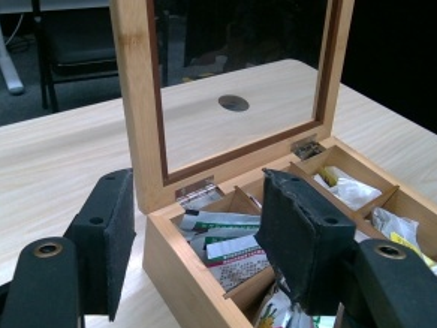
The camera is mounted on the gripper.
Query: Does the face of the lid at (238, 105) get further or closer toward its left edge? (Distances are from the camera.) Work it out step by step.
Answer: Normal (right, down, forward): x=0.66, y=0.33, z=-0.68
Result: Closer.
